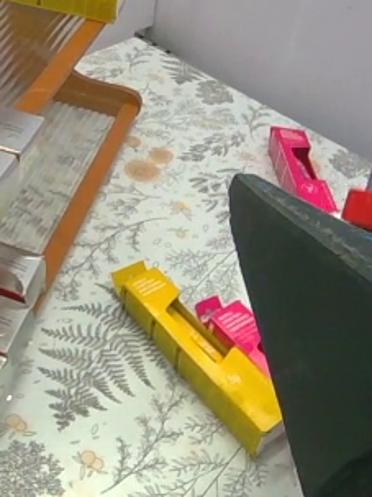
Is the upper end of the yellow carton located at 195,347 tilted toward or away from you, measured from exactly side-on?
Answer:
Away from me
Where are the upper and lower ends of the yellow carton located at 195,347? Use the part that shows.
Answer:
121,265 and 278,439
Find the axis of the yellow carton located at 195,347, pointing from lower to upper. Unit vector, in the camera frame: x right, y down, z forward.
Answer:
(-0.64, -0.62, 0.45)
